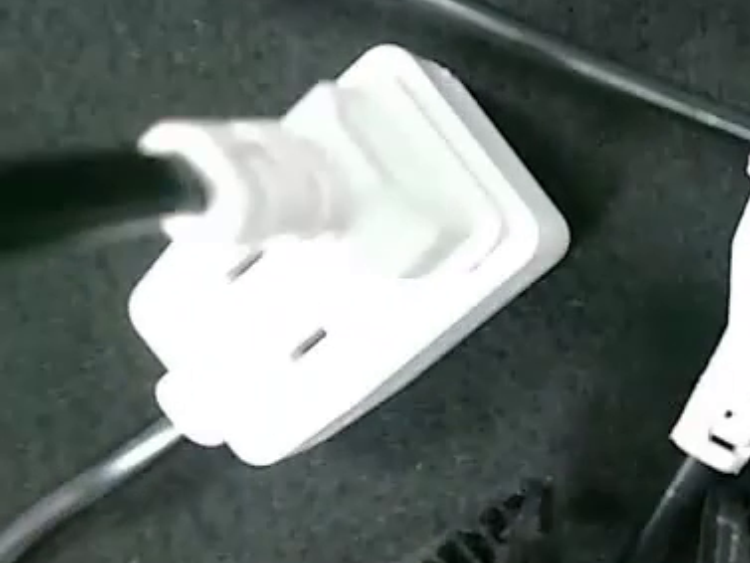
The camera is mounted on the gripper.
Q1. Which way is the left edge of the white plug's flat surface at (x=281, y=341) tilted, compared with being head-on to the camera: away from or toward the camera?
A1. away from the camera

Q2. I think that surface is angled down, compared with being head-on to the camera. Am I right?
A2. yes

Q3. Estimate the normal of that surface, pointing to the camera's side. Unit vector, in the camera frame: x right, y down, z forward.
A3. (-0.42, 0.11, -0.90)

